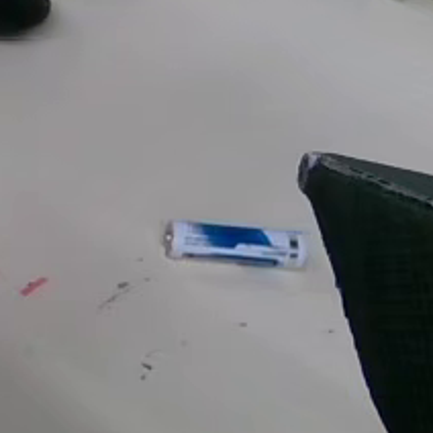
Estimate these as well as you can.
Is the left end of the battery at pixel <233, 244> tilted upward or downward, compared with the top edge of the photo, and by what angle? Up by 5 deg
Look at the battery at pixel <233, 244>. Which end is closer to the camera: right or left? Left
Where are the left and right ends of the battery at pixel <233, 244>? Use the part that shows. <164, 237> and <307, 250>
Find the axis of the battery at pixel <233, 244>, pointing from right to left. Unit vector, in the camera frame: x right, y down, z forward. [-0.96, -0.08, -0.28]
